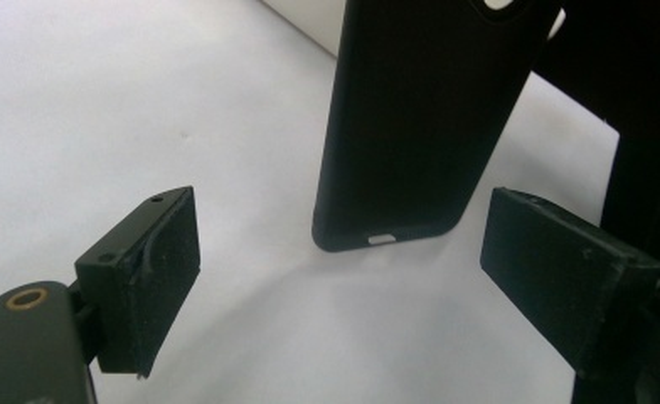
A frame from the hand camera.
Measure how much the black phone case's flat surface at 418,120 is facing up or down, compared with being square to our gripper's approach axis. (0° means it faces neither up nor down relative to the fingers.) Down by 20°.
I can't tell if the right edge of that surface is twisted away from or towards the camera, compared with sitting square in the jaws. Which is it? Away.
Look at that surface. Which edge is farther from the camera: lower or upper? Lower.
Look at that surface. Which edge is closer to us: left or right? Left.
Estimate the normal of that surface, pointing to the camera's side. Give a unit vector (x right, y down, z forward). x=0.32, y=0.58, z=-0.75
